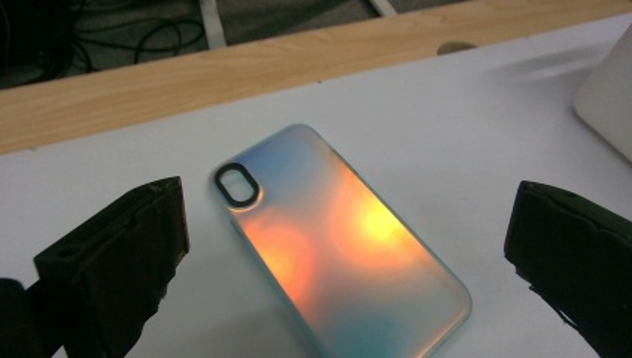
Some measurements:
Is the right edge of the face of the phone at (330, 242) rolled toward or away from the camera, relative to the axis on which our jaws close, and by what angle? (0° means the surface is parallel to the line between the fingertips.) away from the camera by 2 deg
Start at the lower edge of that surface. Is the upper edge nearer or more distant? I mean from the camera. more distant
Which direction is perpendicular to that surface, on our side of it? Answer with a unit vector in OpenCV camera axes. [0.04, -0.49, -0.87]
